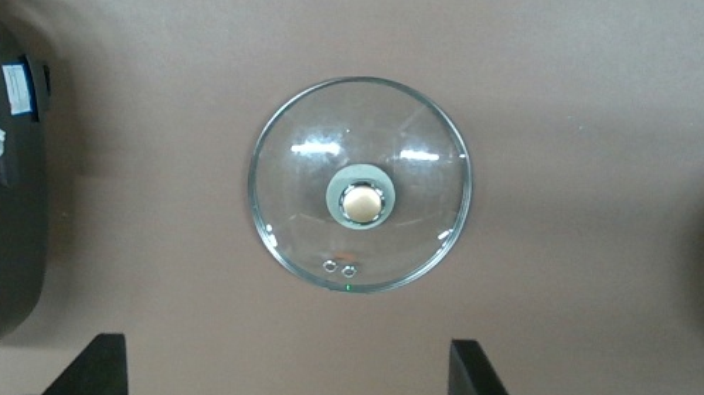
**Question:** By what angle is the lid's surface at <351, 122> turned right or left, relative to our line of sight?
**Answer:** 2° right

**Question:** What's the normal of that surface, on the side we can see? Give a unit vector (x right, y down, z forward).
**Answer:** [0.03, 0.23, -0.97]

